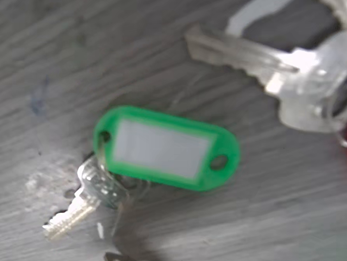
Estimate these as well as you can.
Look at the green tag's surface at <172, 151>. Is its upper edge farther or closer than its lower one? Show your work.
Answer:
Normal (right, down, forward): [0.16, 0.34, -0.92]
Result: closer
